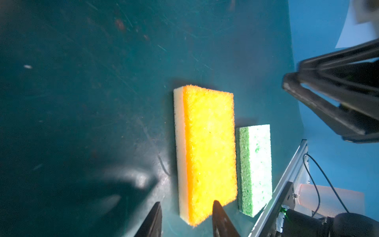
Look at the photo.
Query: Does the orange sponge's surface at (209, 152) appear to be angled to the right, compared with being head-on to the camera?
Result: yes
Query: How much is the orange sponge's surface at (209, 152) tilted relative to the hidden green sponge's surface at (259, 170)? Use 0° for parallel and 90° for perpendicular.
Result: 1°
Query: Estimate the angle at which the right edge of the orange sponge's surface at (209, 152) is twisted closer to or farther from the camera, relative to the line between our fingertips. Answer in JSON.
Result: {"direction": "farther", "degrees": 36}
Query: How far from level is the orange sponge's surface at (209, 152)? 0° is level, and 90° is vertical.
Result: 2°
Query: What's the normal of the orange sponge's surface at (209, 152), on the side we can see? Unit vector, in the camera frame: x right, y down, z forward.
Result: x=0.61, y=-0.06, z=-0.79
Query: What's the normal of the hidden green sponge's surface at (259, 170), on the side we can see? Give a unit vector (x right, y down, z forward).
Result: x=0.62, y=-0.06, z=-0.78
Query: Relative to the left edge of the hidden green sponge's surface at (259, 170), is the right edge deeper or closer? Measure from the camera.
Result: deeper
